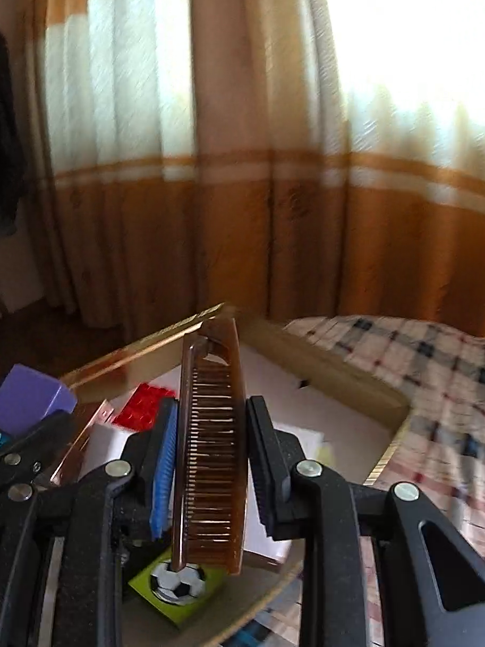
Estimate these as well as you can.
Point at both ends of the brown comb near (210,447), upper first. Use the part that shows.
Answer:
(212,318) and (207,573)
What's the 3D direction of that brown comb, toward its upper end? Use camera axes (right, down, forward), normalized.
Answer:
(-0.04, -0.79, 0.61)
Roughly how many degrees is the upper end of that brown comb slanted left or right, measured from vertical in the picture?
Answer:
1° right
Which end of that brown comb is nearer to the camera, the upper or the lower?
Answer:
the lower end
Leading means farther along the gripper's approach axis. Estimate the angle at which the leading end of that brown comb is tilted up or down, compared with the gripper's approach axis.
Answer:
37° up
